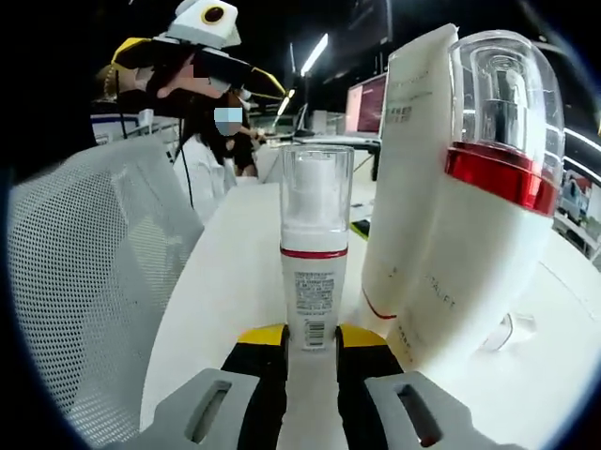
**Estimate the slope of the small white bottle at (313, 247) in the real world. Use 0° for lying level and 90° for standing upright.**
85 degrees

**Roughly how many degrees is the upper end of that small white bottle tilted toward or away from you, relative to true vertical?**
Away by 5 degrees

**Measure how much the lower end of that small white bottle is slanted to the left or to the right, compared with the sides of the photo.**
Left by 2 degrees

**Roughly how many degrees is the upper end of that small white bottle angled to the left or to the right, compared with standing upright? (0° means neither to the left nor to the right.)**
0 degrees

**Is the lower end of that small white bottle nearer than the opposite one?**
Nope

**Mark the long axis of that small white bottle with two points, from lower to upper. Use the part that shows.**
(309, 349) and (317, 144)

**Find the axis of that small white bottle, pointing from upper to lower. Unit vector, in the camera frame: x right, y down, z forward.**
[-0.01, 0.94, 0.34]

